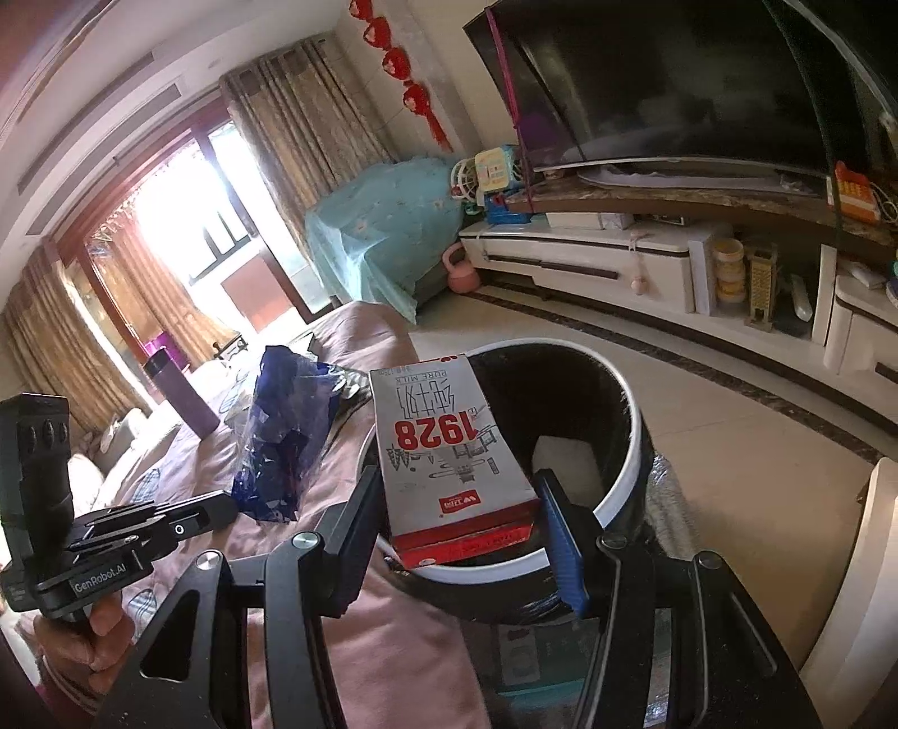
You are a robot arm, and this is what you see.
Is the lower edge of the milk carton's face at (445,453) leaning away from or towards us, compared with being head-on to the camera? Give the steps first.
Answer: Normal (right, down, forward): x=0.02, y=-0.77, z=-0.64
Result: Towards us.
